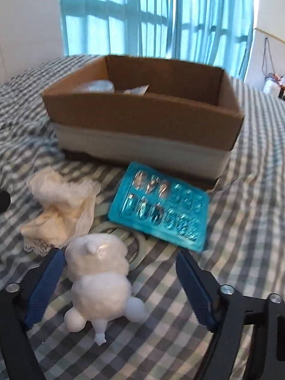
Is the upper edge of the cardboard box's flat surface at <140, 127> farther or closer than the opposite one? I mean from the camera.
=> Closer
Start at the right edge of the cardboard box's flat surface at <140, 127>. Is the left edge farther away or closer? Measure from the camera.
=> Farther away
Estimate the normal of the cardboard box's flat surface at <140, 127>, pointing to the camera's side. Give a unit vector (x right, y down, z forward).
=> [-0.26, 0.75, -0.61]
